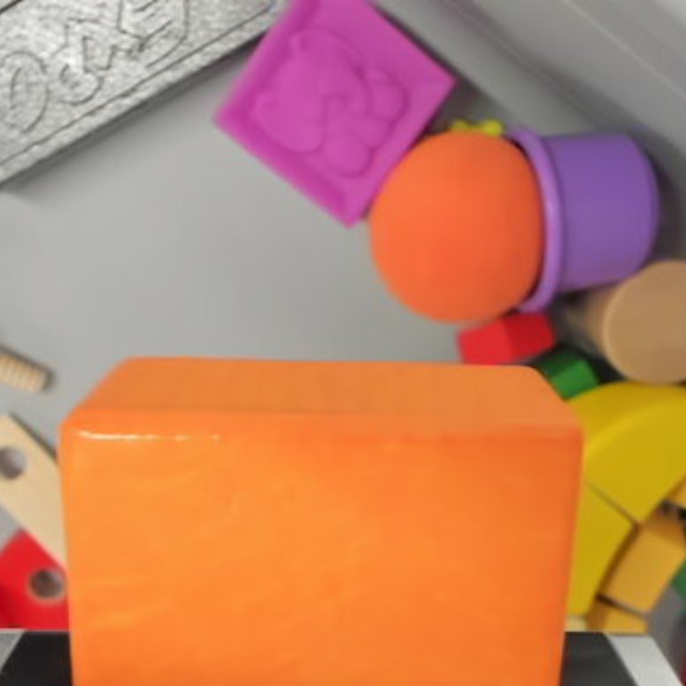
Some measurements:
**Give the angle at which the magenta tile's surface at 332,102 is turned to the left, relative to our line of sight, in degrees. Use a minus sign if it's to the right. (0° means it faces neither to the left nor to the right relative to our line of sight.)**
-3

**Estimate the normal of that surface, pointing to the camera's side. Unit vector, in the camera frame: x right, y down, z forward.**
(0.06, 0.11, -0.99)

